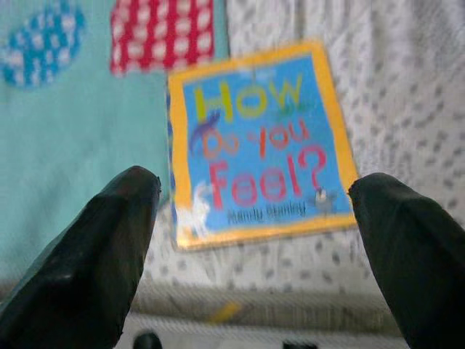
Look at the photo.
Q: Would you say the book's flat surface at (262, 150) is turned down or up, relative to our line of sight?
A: Up
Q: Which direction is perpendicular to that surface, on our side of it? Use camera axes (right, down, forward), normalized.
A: (-0.22, -0.28, -0.94)
